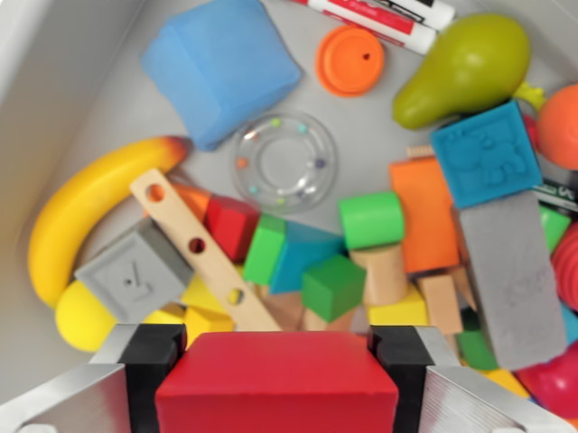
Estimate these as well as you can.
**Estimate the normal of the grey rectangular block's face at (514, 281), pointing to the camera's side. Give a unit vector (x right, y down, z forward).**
x=-0.03, y=0.22, z=-0.98

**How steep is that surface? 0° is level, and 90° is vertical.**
5°.

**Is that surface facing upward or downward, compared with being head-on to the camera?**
Downward.

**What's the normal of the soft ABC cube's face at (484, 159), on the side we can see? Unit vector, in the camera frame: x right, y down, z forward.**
x=-0.42, y=0.28, z=-0.87

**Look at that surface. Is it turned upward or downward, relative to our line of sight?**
Downward.

